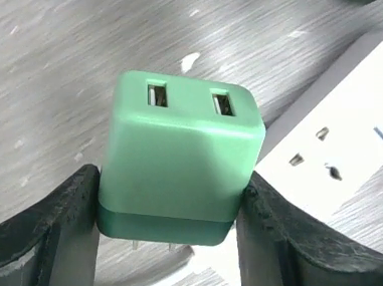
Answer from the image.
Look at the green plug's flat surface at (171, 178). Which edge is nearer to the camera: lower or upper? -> Upper
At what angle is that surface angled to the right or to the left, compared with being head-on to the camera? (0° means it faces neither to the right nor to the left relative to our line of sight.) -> Right by 3 degrees
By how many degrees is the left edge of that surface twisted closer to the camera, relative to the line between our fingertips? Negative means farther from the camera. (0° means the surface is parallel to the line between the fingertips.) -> 2
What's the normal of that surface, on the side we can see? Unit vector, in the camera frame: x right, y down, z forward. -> [0.07, 0.60, -0.80]
